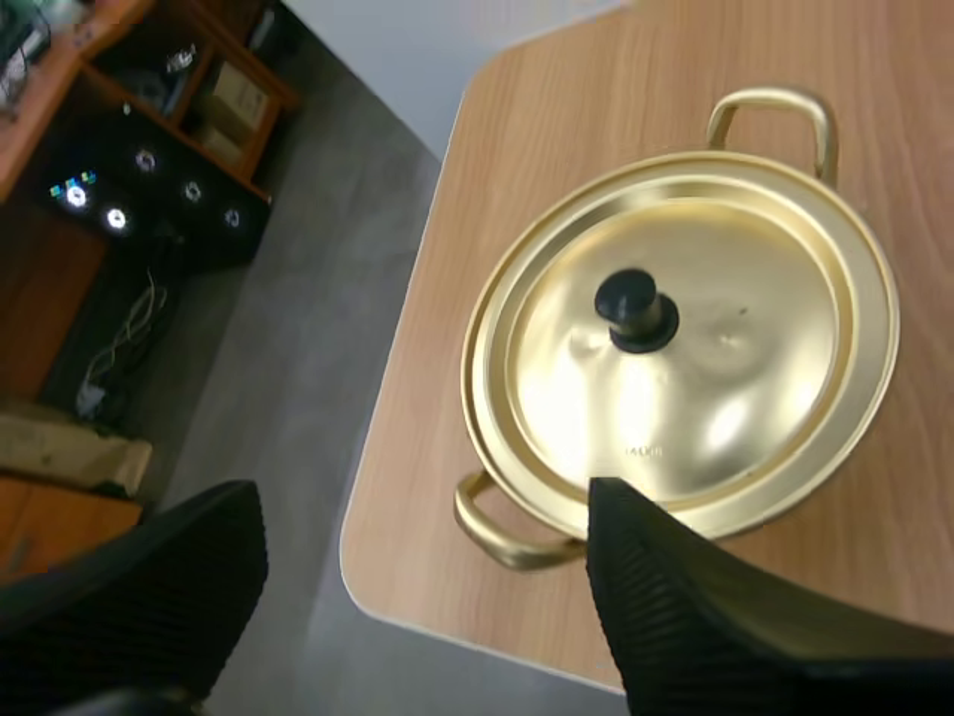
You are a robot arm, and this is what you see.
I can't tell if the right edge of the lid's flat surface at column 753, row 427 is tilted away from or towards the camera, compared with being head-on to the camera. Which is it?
towards the camera
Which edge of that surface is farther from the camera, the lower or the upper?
the upper edge
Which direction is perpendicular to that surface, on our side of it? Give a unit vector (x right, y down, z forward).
x=-0.55, y=-0.39, z=-0.74
